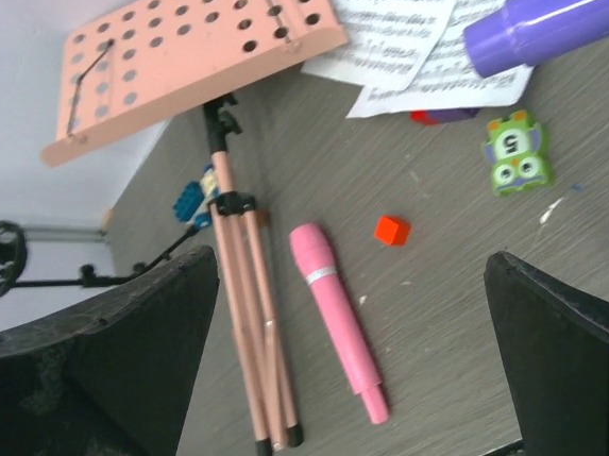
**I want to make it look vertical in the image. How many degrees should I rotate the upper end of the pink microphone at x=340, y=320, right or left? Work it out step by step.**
Ends: upper x=301, y=225; lower x=382, y=422
Result: Turn it 22 deg right

